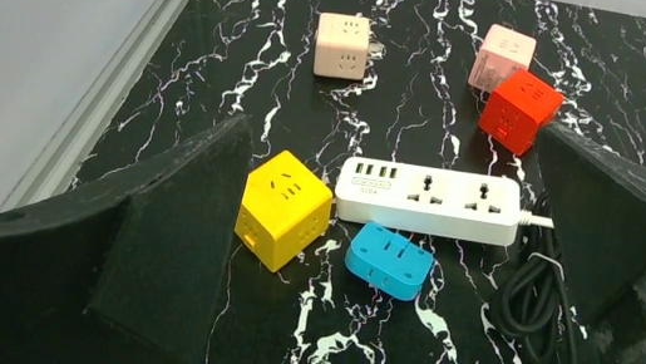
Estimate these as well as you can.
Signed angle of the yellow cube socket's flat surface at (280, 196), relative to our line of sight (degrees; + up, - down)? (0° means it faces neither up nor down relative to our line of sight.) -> 33
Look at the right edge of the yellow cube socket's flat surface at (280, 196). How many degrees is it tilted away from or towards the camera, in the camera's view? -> Away by 1°
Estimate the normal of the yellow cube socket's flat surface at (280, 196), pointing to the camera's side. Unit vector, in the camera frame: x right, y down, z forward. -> (0.08, -0.56, -0.82)
